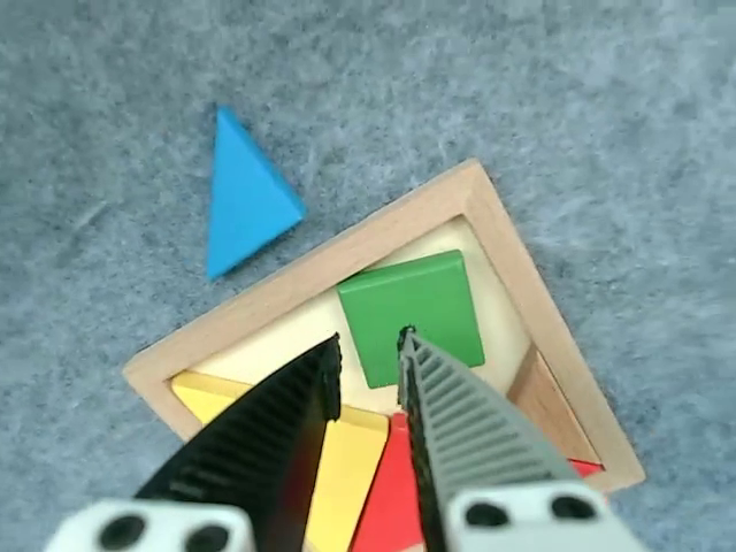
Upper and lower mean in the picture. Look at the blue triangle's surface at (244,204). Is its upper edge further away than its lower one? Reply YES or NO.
NO
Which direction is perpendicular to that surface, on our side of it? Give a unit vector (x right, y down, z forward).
x=-0.03, y=0.38, z=-0.92
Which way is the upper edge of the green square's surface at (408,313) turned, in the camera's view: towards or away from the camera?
towards the camera
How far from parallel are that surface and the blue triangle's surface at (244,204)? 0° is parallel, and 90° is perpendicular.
2°
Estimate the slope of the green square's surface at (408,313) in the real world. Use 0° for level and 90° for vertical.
1°
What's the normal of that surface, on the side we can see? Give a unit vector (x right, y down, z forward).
x=-0.03, y=0.41, z=-0.91
